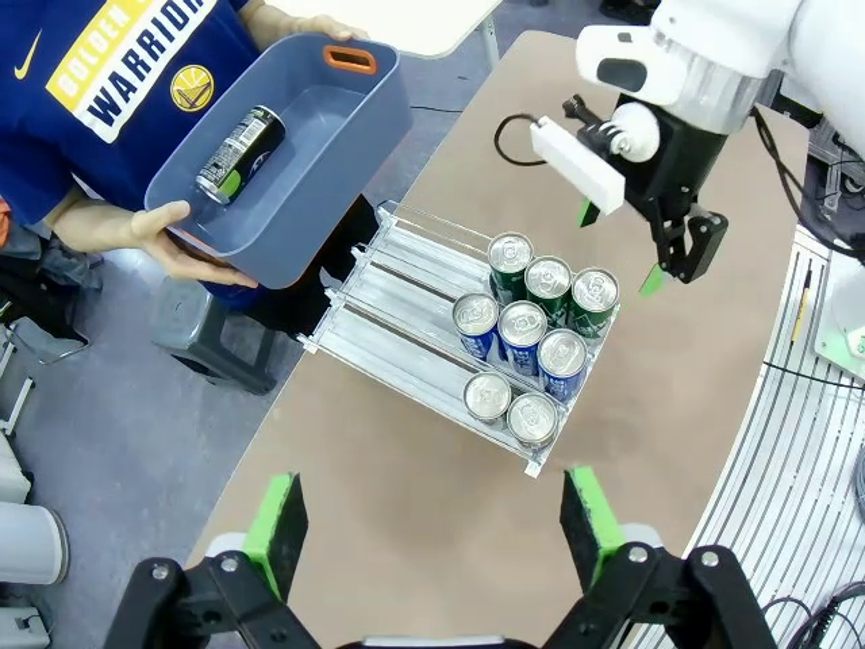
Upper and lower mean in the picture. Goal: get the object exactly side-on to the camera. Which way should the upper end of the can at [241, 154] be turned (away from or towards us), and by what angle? Turn it 12° towards us.
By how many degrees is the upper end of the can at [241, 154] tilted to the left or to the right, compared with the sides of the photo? 39° right.
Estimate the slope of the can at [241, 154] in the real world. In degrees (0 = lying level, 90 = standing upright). 1°.
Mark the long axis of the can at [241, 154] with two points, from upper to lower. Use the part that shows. [275, 113] and [209, 196]
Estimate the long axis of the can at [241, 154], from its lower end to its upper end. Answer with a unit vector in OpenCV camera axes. [0.54, -0.83, 0.15]
